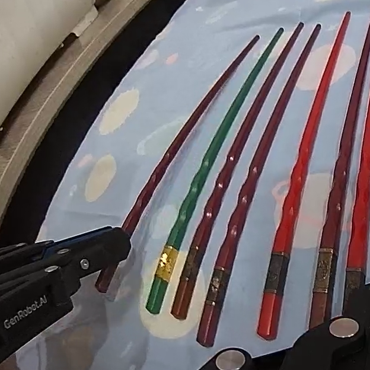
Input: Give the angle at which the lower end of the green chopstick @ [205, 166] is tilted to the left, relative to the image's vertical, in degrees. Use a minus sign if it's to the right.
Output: 25
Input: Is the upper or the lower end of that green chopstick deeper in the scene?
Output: upper
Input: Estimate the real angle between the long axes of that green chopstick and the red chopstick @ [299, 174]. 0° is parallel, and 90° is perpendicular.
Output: 5°
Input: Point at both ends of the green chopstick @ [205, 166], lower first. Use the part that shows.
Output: [151, 312] and [282, 28]
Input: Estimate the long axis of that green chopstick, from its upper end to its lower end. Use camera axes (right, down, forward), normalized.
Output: (-0.42, 0.84, -0.35)
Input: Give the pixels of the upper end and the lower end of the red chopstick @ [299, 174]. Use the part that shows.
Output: [348, 12] and [265, 339]
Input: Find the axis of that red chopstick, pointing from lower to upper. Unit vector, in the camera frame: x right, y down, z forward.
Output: (0.36, -0.83, 0.41)
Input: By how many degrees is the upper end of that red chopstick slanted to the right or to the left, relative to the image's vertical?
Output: right by 14°
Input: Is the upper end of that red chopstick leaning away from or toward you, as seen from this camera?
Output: away
